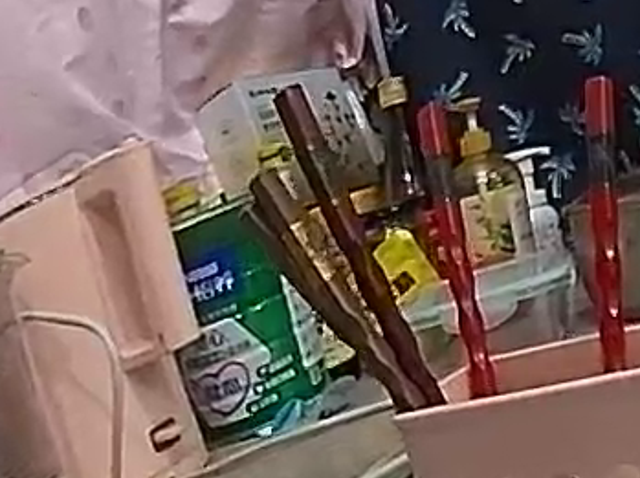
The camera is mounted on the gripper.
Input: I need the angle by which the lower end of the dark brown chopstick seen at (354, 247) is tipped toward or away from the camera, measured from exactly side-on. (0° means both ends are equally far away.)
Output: 3° toward.
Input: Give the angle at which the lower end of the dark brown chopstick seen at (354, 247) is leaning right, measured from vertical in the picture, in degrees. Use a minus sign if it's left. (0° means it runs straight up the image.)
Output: 25
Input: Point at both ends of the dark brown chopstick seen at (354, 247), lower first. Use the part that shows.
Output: (432, 406) and (283, 87)
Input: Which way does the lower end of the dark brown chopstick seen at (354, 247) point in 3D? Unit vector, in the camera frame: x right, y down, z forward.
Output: x=0.47, y=0.88, z=-0.07
